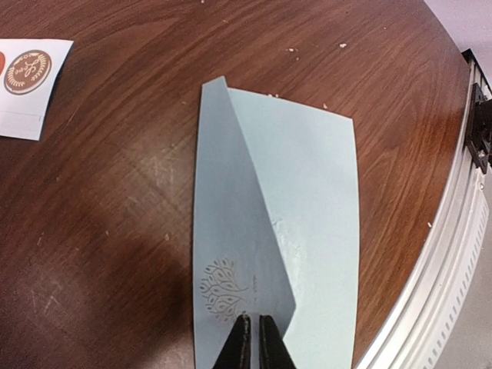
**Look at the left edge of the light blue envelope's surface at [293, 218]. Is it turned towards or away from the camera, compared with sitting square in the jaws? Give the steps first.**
Normal (right, down, forward): [0.37, -0.16, -0.91]
Line between the fingertips: [1.00, 0.00, -0.04]
Result: towards

